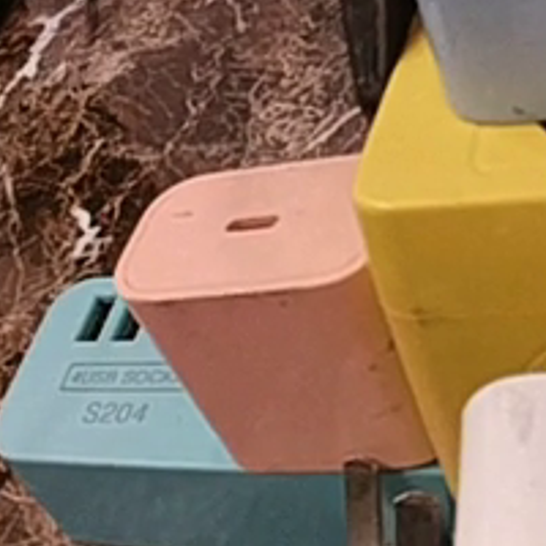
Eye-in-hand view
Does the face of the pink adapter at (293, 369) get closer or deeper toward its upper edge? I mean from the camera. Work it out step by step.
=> Normal (right, down, forward): (-0.26, 0.66, -0.70)
Result: Closer
